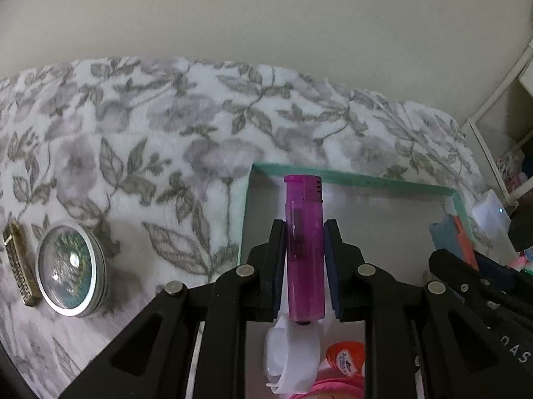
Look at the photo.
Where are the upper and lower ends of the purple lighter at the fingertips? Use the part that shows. [304, 174] and [306, 323]
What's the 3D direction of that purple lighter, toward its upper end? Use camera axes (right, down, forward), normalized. (0.01, -0.99, 0.12)
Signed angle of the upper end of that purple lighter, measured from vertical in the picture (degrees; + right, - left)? -1
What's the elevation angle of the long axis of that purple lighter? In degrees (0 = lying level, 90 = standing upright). 18 deg
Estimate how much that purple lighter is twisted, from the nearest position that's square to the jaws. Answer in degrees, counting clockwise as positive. -1
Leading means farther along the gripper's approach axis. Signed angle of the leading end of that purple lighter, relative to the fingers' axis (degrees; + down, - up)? -60
